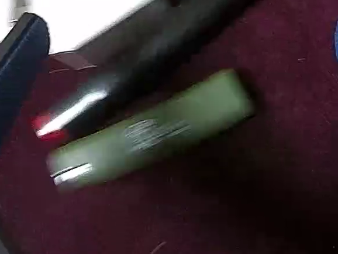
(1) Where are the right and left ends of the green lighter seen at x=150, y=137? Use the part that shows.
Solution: x=245, y=89 and x=51, y=175
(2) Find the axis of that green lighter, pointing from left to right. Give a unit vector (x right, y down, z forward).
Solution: x=0.87, y=-0.44, z=-0.24
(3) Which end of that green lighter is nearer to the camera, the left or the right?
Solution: right
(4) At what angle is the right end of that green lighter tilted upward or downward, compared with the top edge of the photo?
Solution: up by 24°
